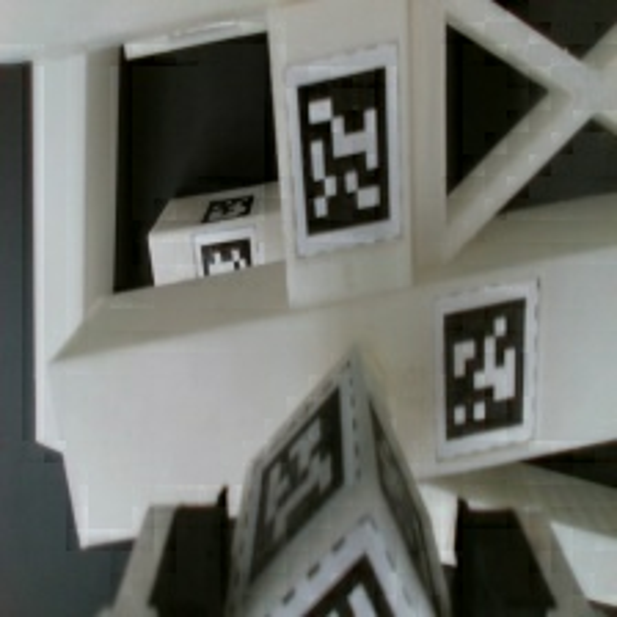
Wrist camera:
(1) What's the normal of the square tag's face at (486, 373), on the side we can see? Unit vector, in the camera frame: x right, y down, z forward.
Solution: (-0.01, 0.27, -0.96)
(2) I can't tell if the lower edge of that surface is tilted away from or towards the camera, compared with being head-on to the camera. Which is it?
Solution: Away from the camera
